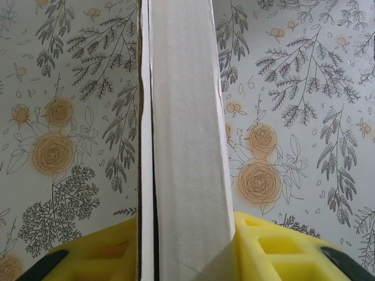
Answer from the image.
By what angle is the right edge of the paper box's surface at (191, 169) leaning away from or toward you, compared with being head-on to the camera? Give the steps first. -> Normal (right, down, forward): [0.06, -0.21, -0.98]
Result: 4° away.
